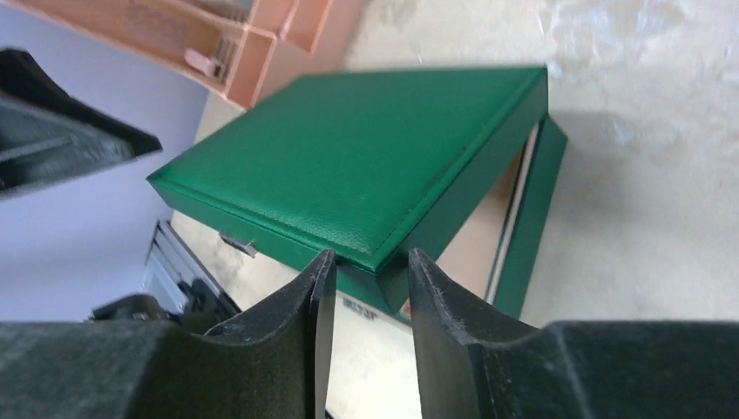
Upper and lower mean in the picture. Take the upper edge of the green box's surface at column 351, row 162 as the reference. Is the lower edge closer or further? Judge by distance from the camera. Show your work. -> Normal (right, down, forward): [-0.32, -0.73, -0.61]
Result: closer
